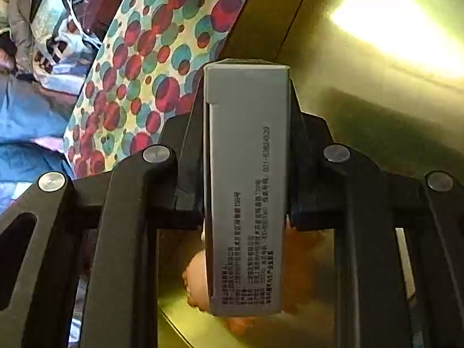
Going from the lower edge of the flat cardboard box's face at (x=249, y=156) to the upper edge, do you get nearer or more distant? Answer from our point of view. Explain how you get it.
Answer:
Normal (right, down, forward): [-0.03, 0.21, -0.98]
Result: Nearer.
